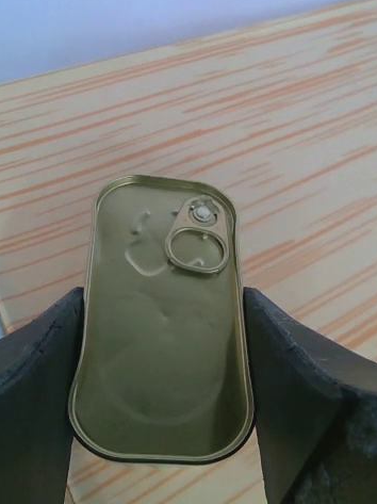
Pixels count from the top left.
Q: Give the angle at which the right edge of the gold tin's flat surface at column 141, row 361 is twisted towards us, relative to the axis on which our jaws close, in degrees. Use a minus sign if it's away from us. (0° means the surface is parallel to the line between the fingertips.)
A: -9
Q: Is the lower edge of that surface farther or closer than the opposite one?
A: Closer.
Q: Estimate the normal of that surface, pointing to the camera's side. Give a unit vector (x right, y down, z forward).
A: x=0.20, y=-0.47, z=-0.86
